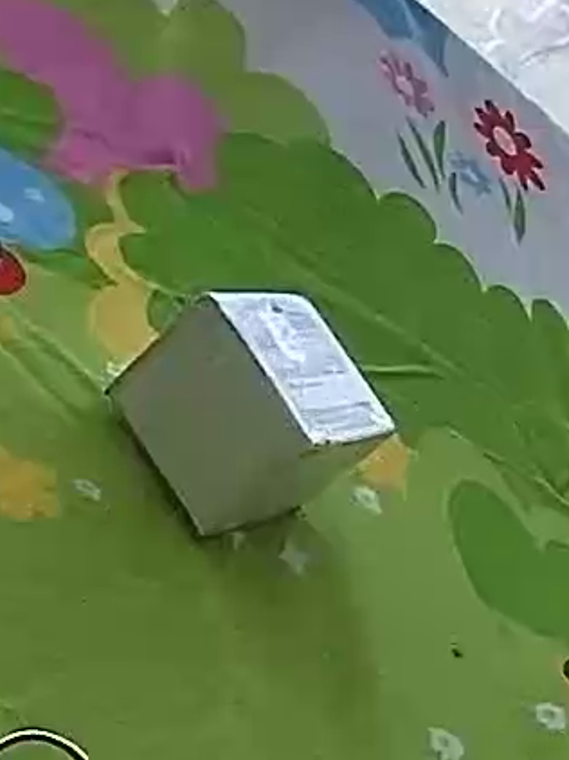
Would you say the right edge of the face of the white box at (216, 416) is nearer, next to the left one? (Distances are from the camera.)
Yes
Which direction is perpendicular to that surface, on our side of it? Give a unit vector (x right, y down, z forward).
(-0.45, 0.07, -0.89)
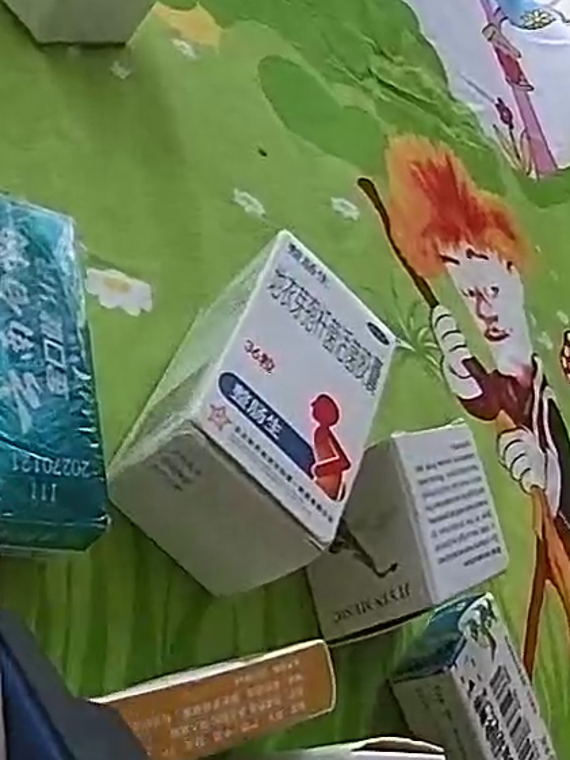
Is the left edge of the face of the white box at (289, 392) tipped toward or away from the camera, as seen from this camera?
Toward
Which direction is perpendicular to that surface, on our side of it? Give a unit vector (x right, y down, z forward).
(0.61, -0.43, -0.66)
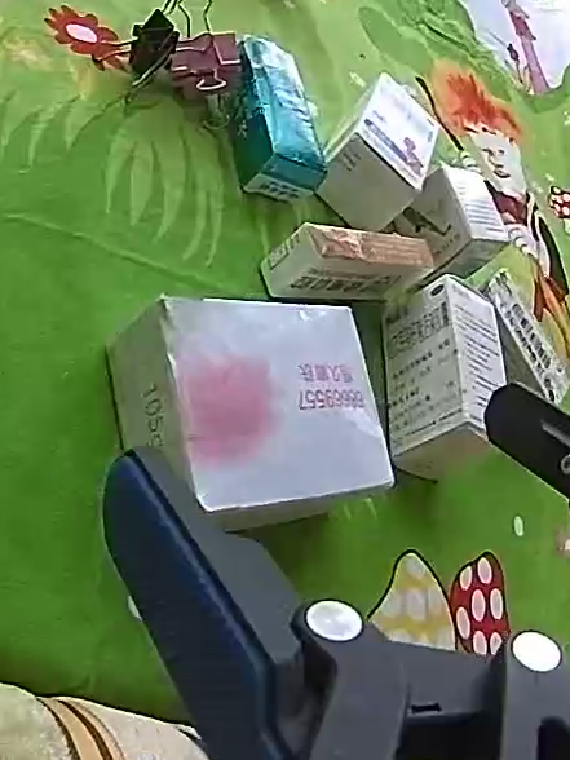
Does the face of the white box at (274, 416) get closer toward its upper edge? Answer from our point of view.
No
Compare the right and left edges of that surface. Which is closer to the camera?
The left edge
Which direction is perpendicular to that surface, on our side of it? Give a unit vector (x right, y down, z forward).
(0.64, -0.35, -0.68)
